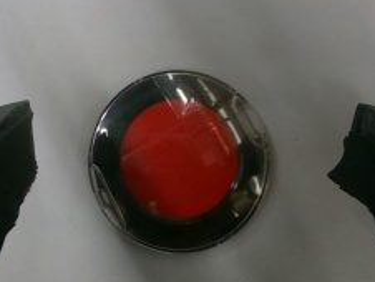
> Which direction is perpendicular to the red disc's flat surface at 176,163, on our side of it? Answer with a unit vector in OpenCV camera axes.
(0.07, -0.02, -1.00)
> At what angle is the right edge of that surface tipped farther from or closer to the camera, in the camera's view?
2 deg farther from the camera
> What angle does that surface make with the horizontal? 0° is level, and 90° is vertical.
1 deg
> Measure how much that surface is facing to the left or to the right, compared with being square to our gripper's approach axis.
2 deg to the left
